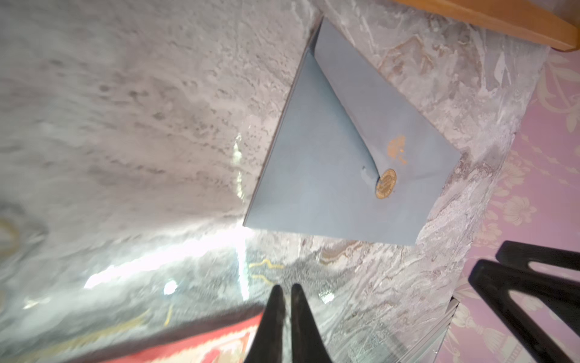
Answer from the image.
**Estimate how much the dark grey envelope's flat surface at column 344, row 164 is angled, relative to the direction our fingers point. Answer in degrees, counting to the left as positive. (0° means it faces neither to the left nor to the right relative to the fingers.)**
-28

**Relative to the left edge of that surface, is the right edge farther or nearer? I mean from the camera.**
Farther.

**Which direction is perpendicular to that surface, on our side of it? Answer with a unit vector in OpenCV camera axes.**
(0.48, 0.35, -0.80)

